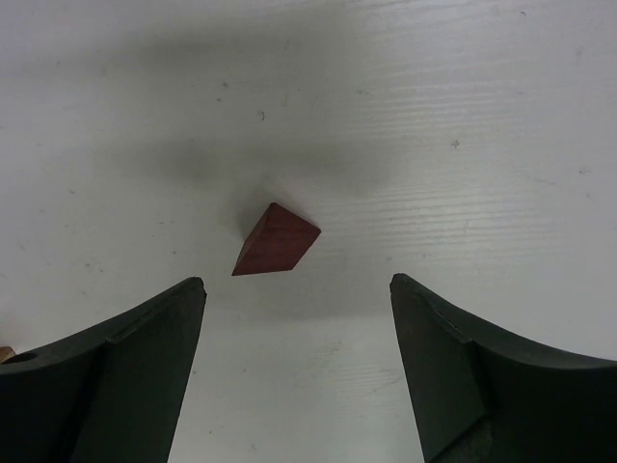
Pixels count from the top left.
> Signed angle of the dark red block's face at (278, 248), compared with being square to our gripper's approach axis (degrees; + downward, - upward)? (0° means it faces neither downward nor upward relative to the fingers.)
-3
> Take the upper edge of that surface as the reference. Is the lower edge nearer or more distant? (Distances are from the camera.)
more distant
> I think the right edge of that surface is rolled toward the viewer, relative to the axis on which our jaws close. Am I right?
no
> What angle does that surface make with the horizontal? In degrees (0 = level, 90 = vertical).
29 degrees
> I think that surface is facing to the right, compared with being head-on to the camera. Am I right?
yes
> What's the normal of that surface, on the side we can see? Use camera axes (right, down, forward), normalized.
[0.39, 0.66, -0.64]
